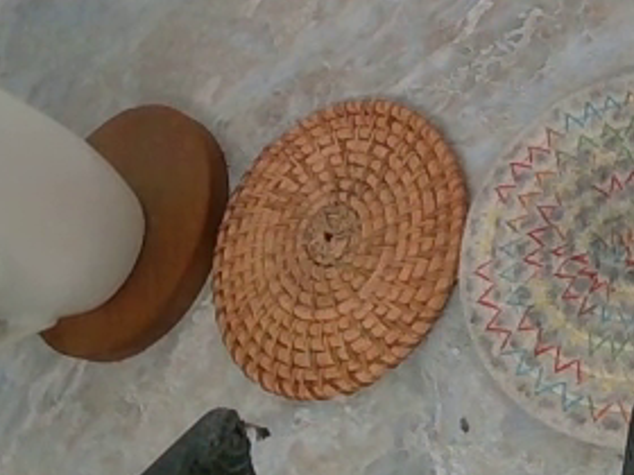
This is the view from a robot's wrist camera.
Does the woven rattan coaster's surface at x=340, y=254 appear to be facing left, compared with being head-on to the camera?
yes
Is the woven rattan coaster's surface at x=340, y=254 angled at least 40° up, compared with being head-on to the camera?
no
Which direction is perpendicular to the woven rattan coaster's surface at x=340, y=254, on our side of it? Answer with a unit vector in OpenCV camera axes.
(-0.60, -0.30, -0.74)
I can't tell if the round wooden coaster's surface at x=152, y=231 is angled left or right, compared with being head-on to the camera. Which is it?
left
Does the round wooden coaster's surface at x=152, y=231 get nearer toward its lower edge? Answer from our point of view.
yes
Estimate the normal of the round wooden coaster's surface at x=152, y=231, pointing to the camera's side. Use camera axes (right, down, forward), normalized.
(-0.61, -0.30, -0.74)
